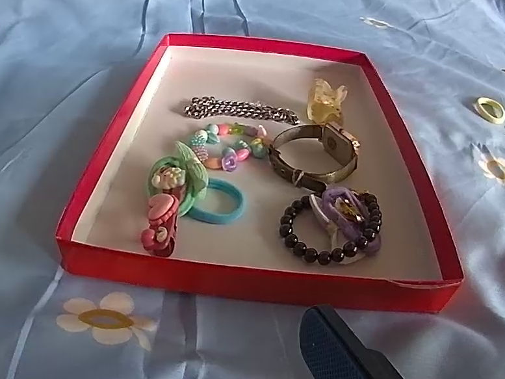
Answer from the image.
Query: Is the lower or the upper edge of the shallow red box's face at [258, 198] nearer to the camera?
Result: lower
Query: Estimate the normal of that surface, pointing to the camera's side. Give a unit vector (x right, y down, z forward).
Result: x=0.09, y=-0.75, z=-0.65
